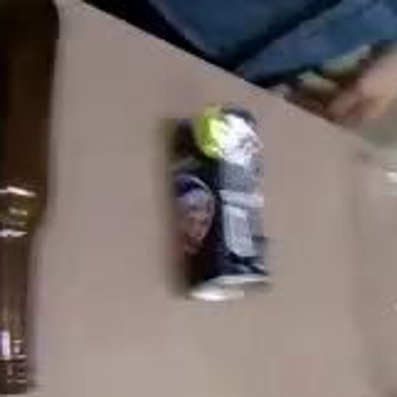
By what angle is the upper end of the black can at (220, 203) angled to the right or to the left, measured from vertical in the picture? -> to the left by 3 degrees
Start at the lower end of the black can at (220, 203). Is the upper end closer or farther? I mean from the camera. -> farther
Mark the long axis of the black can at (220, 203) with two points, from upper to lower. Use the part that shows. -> (217, 106) and (228, 299)
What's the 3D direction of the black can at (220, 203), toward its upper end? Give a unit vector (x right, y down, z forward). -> x=-0.07, y=-0.94, z=0.34
